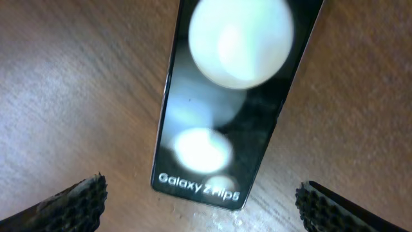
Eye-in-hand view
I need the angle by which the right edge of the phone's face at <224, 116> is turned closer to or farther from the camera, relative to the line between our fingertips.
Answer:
closer by 6°
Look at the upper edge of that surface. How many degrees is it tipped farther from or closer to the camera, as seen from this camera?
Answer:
closer by 19°
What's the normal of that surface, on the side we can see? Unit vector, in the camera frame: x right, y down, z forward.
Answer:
(-0.10, 0.32, -0.94)
